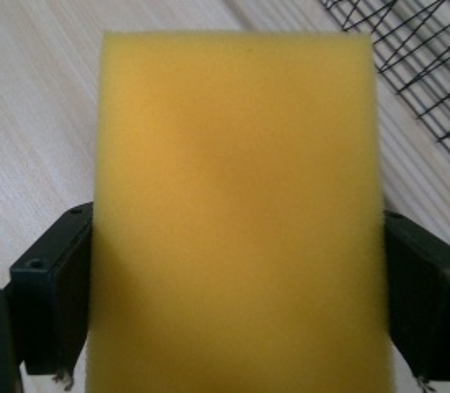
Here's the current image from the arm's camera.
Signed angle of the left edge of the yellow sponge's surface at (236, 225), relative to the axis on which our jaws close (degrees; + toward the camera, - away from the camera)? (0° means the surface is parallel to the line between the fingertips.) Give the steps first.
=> Normal (right, down, forward): x=0.10, y=-0.10, z=-0.99
Line between the fingertips: x=1.00, y=0.01, z=0.09
Result: 0
